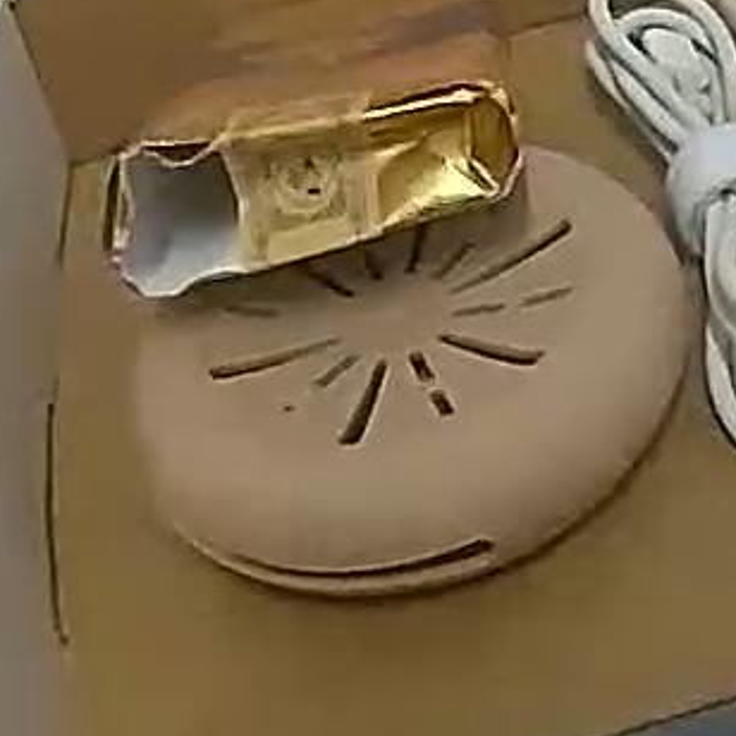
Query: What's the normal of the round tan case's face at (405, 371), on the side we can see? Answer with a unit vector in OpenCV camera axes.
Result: (-0.21, -0.68, -0.70)
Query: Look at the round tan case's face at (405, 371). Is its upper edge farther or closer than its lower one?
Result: farther
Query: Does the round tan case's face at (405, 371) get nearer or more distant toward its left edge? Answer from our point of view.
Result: more distant
